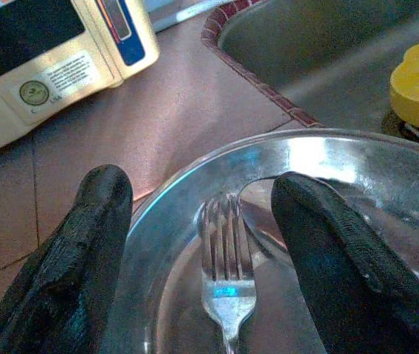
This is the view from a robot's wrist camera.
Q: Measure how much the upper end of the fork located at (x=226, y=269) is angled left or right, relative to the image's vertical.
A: left by 4 deg
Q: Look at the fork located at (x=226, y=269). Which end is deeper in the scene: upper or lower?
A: upper
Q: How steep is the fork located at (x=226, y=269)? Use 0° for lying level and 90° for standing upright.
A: 0 deg
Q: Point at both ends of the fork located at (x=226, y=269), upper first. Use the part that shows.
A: (x=221, y=196) and (x=231, y=353)
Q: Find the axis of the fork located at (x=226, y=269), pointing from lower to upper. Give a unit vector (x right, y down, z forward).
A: [-0.04, -0.80, 0.60]
